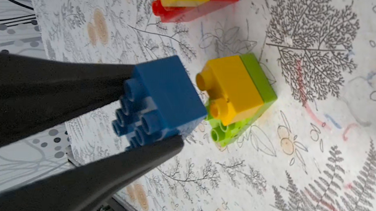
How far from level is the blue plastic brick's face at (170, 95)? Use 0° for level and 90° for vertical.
87 deg
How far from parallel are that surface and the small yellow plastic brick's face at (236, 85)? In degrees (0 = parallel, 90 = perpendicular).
5 deg
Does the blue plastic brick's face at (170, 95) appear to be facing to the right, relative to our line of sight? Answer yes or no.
Yes
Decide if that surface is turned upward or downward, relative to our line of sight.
Upward
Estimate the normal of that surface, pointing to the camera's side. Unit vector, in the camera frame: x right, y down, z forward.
(0.27, -0.38, -0.88)
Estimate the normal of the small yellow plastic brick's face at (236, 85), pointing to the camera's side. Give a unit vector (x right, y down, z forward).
(0.20, -0.42, -0.89)
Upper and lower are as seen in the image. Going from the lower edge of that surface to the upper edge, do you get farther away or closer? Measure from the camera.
Farther away
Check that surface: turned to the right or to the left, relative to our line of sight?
To the right
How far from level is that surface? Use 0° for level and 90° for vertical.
84 deg
